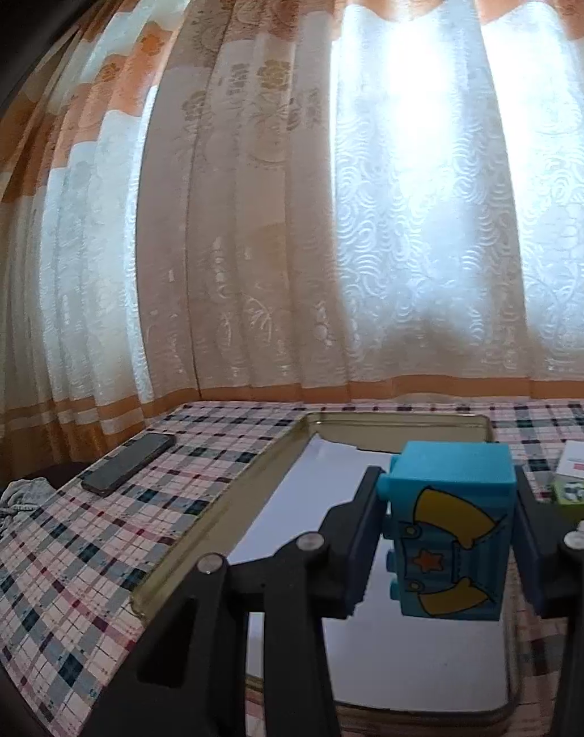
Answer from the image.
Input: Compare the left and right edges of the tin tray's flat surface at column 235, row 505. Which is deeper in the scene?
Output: right
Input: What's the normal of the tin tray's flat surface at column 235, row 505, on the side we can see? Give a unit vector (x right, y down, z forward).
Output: (0.88, -0.03, -0.48)
